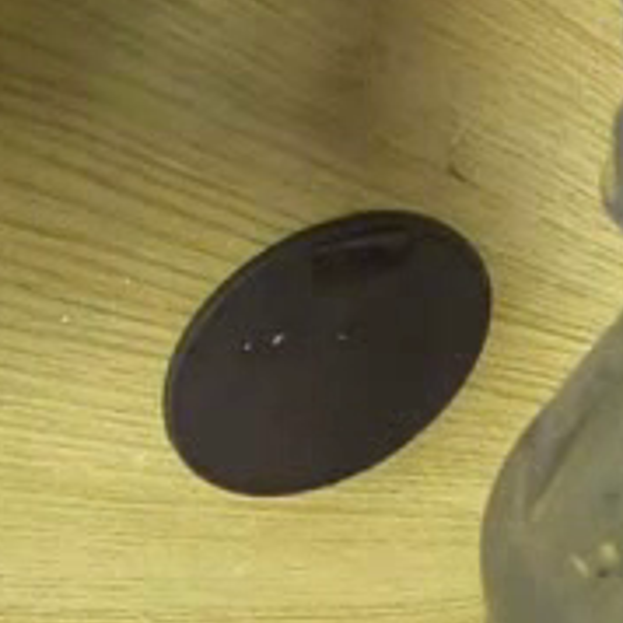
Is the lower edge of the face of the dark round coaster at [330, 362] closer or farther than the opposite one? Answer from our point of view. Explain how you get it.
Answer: Normal (right, down, forward): [0.45, 0.58, -0.68]
Result: Farther
